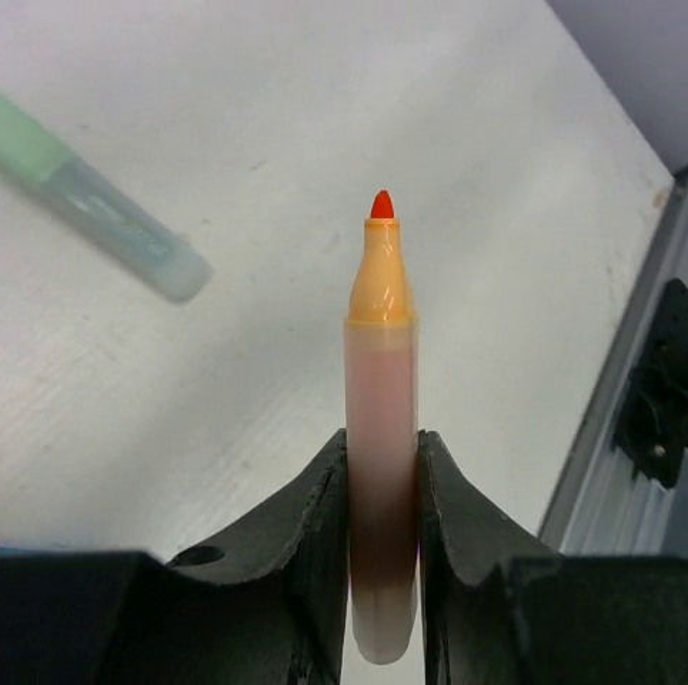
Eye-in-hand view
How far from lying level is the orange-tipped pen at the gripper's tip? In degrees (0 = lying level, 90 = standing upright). 21 deg.
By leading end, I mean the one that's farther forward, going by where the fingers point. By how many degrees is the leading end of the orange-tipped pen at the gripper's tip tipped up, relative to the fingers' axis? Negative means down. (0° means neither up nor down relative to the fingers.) 49
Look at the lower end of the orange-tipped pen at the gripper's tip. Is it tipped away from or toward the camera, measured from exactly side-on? Away from the camera.
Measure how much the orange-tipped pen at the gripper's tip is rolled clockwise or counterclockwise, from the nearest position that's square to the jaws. 1 deg counterclockwise.
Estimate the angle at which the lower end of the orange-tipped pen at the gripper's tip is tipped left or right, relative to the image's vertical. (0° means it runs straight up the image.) 1 deg right.
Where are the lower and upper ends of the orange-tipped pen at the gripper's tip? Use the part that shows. 387,662 and 378,190
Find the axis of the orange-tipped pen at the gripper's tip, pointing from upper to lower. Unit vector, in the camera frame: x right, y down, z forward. [0.03, 0.99, 0.12]
